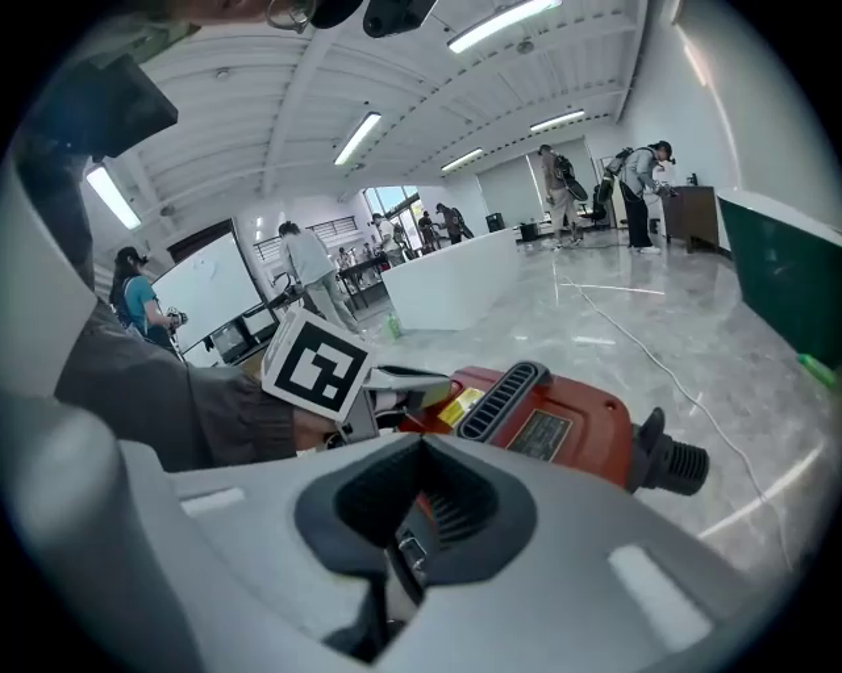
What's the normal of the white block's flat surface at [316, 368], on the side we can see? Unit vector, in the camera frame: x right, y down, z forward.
x=0.43, y=0.03, z=-0.90

